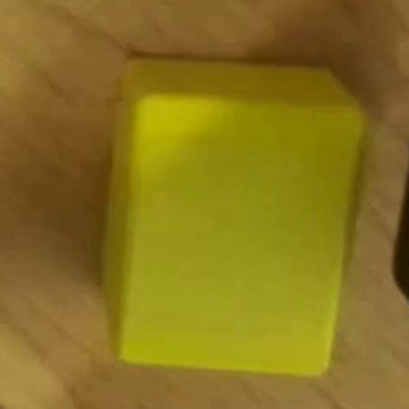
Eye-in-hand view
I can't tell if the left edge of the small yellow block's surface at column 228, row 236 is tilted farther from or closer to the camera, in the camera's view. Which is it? closer
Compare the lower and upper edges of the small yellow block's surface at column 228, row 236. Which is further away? lower
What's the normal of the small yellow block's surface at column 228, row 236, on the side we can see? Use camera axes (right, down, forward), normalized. [0.12, 0.34, -0.93]
